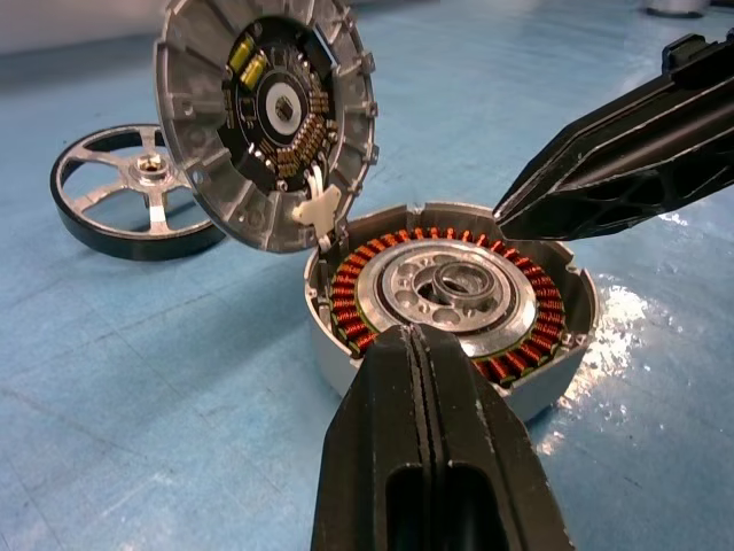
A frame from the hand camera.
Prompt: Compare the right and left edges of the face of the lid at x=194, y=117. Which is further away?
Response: right

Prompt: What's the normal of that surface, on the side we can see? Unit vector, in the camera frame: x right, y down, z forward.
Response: (0.87, 0.06, -0.49)

